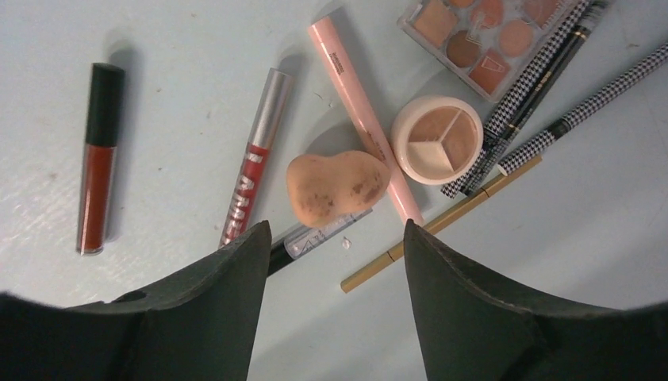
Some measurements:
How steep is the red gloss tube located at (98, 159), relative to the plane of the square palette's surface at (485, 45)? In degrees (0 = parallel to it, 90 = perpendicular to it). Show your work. Ends: upper (109, 64); lower (87, 254)
Axis, lower to upper (right, down, forward): (0.33, -0.88, -0.33)
Other normal: (0.13, 0.38, -0.92)
Result: 0 degrees.
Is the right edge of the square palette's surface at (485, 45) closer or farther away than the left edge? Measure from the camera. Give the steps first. Normal (right, down, forward): (0.13, 0.38, -0.92)
Result: Farther away.
